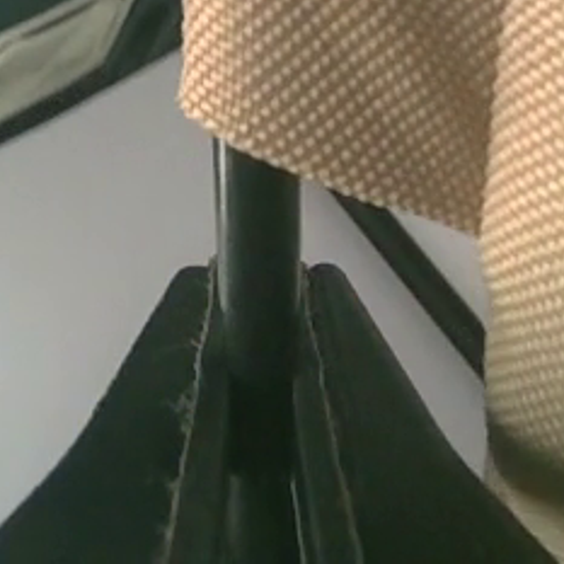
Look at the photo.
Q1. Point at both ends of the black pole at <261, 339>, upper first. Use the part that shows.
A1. <255, 142> and <267, 563>

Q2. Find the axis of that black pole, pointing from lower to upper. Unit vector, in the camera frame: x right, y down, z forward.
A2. [-0.02, -0.97, -0.26]

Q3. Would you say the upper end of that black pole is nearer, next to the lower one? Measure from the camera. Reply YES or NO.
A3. YES

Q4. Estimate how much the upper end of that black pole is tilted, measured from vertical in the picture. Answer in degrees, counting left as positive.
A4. 2

